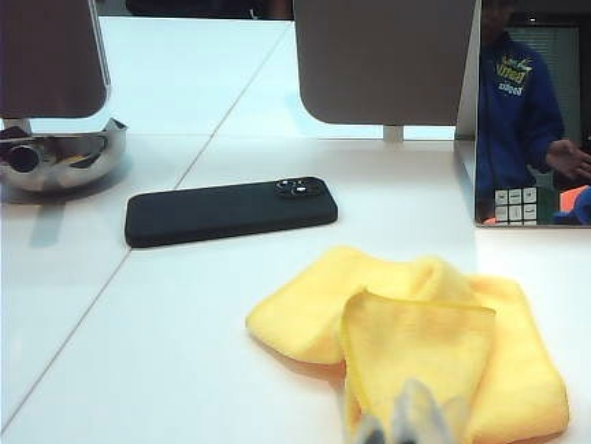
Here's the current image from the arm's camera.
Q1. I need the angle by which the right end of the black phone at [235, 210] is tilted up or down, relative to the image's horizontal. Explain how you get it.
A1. Ends: right [335, 198]; left [123, 224]
Result: 7 deg up

